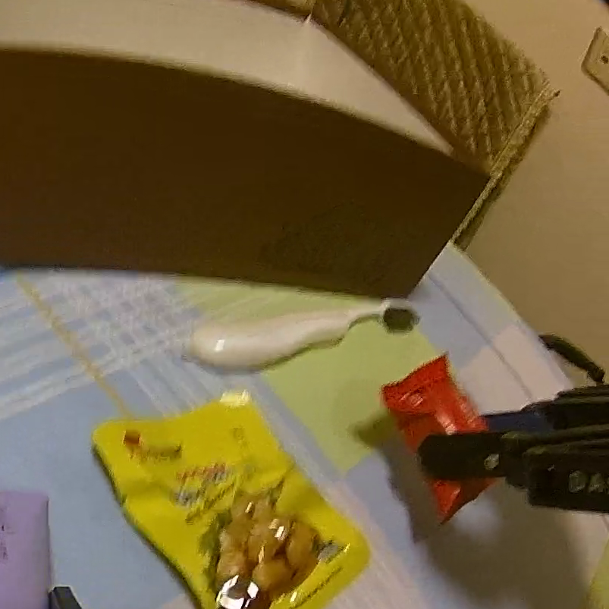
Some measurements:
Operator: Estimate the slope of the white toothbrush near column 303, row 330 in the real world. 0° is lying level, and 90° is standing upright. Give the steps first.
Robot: Ends: right column 413, row 303; left column 191, row 360
Axis, left to right (right, down, forward): x=0.65, y=-0.15, z=0.75
Up: x=0.47, y=-0.67, z=-0.57
Result: 2 deg
